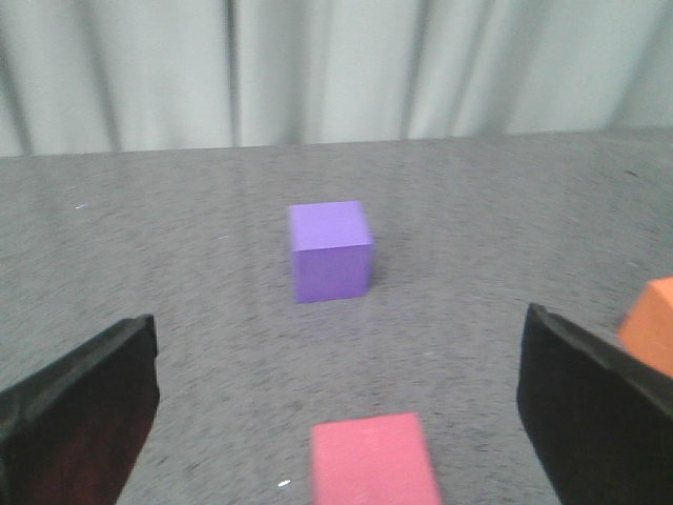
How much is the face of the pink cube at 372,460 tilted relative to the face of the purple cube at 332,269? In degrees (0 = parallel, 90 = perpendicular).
89 degrees
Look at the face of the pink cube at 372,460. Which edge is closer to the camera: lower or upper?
lower
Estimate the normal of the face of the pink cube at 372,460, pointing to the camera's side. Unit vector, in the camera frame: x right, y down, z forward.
x=0.01, y=-0.74, z=-0.67
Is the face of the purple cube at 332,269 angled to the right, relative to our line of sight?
yes
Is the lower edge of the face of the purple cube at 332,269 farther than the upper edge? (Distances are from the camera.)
yes
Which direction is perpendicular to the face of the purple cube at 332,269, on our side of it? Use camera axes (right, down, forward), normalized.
x=0.18, y=0.65, z=-0.74
